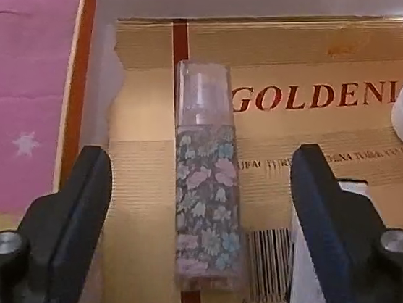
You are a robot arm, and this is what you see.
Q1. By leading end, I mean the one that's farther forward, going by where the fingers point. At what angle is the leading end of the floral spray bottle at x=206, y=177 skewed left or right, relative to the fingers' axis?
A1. 2° left

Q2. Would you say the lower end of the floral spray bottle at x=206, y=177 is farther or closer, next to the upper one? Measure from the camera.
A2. closer

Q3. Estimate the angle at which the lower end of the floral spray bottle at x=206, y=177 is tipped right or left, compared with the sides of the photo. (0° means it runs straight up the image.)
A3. 2° right

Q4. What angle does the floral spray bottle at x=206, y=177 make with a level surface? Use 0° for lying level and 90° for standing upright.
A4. 4°

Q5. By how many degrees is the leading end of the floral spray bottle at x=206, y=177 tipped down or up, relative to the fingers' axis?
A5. 31° up

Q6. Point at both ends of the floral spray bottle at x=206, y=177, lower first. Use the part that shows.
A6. x=211, y=292 and x=202, y=61

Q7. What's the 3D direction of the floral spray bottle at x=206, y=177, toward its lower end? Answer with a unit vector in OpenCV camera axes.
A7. [0.03, 0.87, -0.49]

